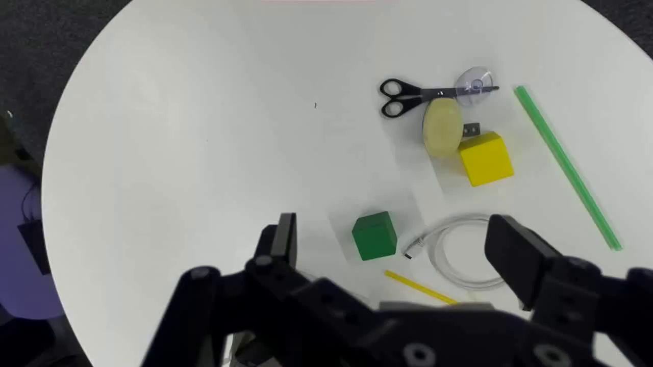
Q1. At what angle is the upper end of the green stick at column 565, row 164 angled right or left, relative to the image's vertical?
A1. 32° left

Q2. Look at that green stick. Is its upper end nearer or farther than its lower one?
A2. nearer

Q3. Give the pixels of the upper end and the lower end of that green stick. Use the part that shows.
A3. column 517, row 86 and column 618, row 250

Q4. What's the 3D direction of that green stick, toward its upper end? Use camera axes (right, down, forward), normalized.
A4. x=-0.58, y=-0.81, z=-0.12

